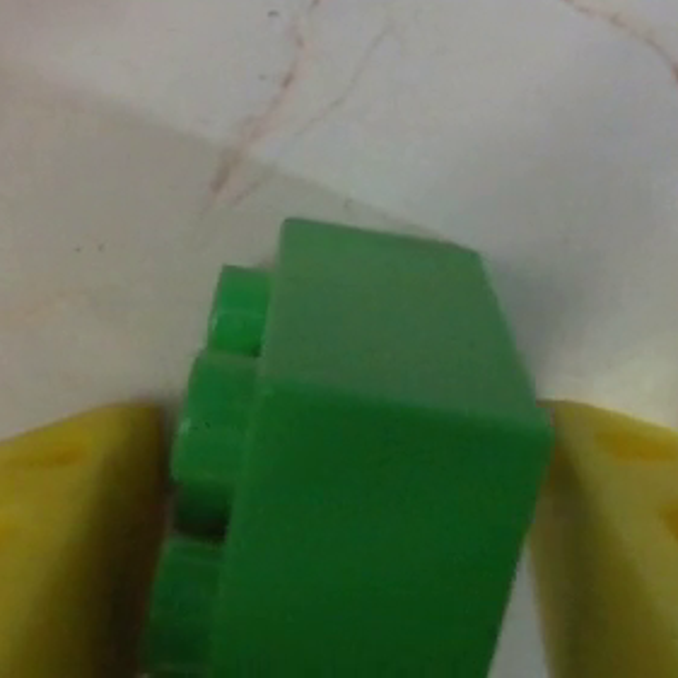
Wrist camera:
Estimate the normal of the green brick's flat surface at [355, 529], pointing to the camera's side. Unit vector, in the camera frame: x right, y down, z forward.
[0.01, 0.50, -0.86]
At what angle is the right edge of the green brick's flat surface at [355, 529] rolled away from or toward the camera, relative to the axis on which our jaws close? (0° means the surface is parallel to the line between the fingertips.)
0 degrees
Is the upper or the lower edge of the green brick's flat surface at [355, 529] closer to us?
the upper edge
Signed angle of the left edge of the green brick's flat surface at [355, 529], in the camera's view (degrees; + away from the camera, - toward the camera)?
-2
